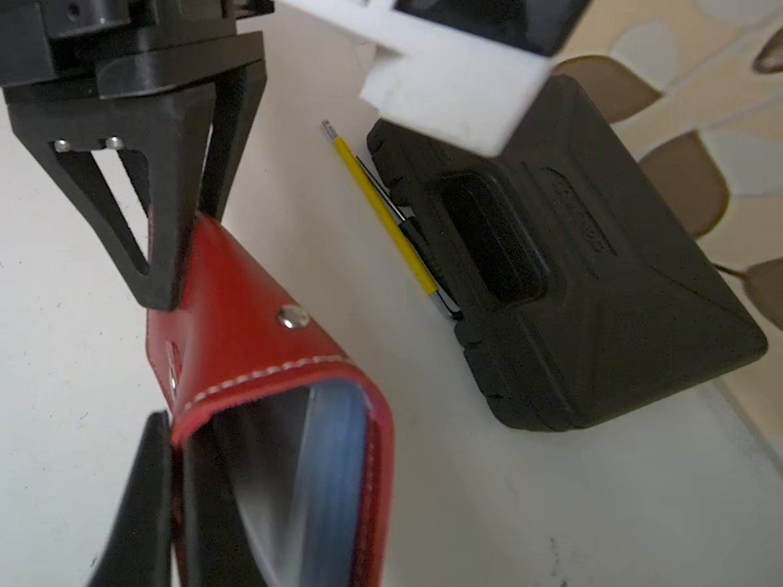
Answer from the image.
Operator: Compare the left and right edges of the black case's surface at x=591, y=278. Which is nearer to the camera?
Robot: Left.
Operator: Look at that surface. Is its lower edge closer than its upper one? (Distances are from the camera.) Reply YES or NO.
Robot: YES
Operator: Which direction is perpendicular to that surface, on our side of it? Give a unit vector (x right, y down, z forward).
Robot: x=0.52, y=-0.28, z=-0.81
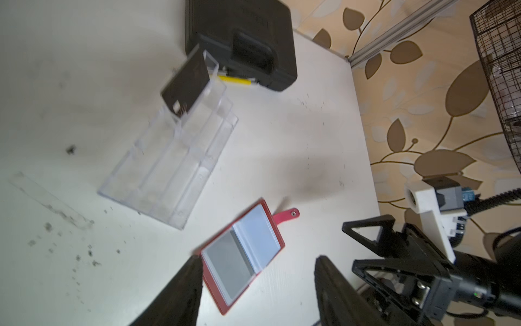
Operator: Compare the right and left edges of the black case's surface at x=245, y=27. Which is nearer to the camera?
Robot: Left.
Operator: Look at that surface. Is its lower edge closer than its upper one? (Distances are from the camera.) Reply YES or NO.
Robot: YES
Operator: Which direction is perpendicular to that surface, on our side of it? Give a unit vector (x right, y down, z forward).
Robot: x=0.56, y=-0.14, z=-0.82
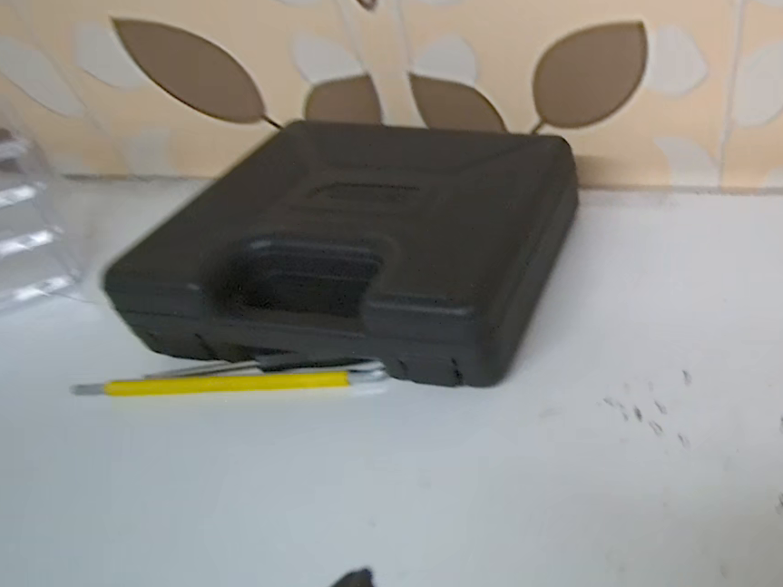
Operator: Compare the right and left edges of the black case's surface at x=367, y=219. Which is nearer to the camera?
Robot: Right.
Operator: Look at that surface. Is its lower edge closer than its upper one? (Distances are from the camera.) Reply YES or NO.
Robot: YES
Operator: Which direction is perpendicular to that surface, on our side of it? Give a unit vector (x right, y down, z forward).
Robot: x=-0.29, y=-0.73, z=-0.61
